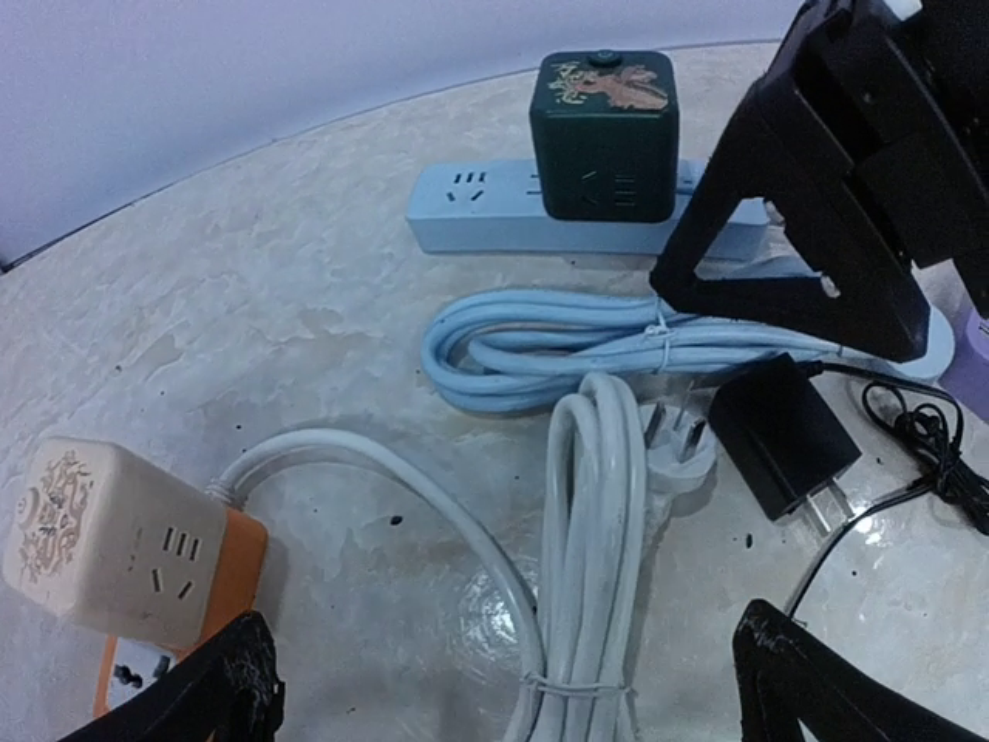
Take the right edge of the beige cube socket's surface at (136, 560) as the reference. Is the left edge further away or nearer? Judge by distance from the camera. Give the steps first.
Normal (right, down, forward): (0.96, 0.01, -0.29)
Result: nearer
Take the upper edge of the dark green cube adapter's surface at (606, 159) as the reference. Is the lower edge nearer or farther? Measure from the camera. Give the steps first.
Normal (right, down, forward): (-0.15, 0.86, -0.48)
Result: farther
